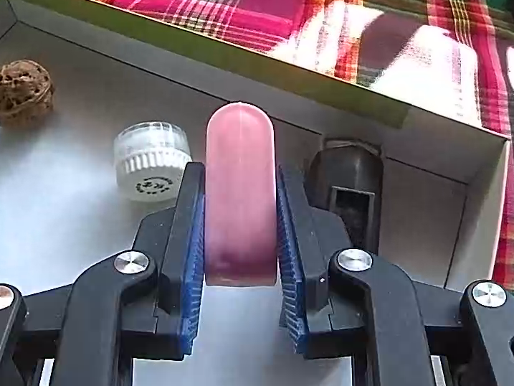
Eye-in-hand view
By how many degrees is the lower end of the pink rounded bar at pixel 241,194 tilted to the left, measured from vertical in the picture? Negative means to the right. 0
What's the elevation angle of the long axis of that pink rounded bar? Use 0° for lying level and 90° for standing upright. 16 degrees
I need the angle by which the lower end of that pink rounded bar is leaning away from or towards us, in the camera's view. 9 degrees towards
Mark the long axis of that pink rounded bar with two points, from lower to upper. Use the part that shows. 240,286 and 241,102
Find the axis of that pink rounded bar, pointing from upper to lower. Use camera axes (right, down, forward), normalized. (0.00, 0.99, -0.15)
